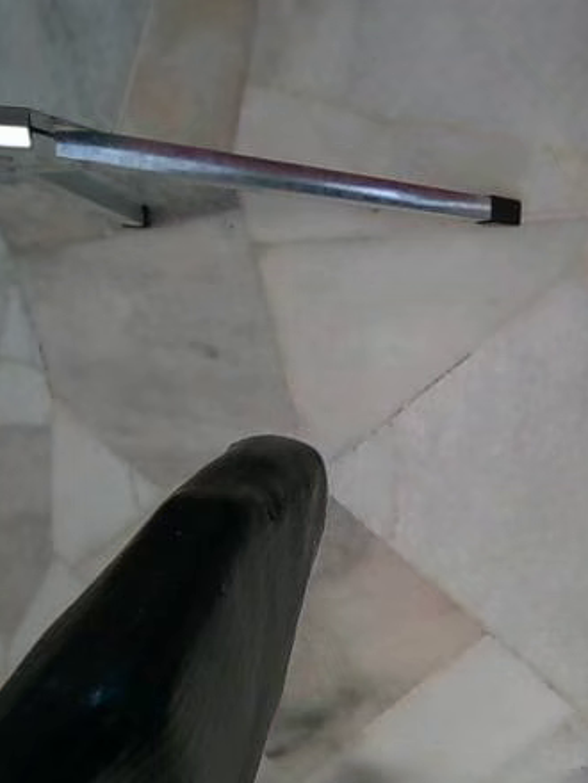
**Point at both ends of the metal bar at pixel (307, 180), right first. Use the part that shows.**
(520, 213) and (54, 142)

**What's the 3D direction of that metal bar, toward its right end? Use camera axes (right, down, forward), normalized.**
x=0.90, y=-0.06, z=0.43

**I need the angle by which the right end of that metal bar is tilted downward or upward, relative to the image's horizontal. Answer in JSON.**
{"direction": "down", "degrees": 9}

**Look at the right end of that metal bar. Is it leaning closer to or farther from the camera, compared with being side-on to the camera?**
farther

